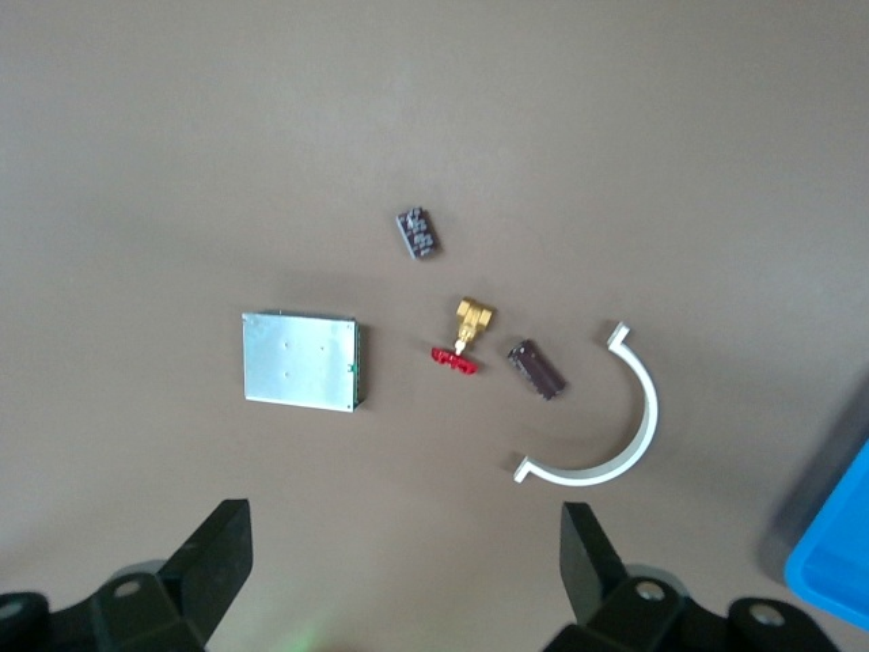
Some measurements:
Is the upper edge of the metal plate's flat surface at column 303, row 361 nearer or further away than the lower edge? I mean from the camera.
nearer
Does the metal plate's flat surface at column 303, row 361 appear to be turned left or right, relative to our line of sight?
left
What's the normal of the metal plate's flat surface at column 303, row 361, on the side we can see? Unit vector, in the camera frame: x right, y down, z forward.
(-0.20, 0.16, -0.97)
